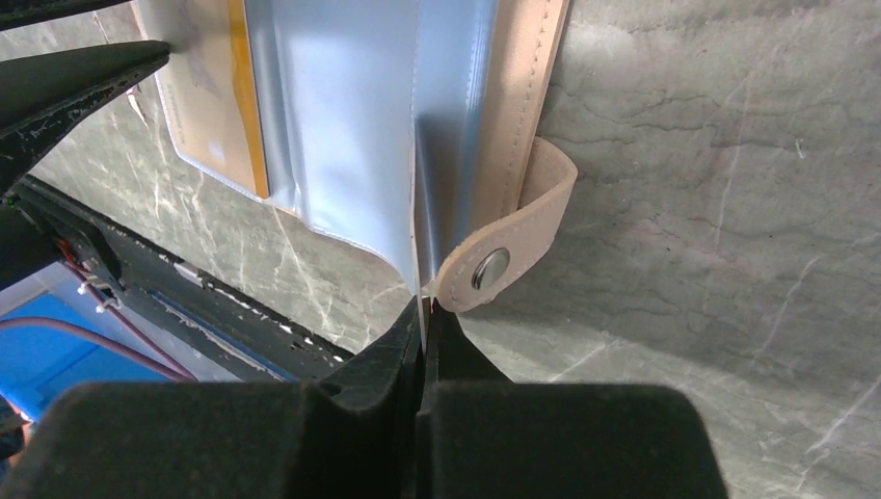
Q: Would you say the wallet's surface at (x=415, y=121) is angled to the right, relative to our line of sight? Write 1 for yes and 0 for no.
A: 0
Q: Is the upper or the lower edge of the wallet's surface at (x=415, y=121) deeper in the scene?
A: Lower.
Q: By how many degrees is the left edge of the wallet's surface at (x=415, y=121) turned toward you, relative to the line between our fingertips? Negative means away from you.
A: -31
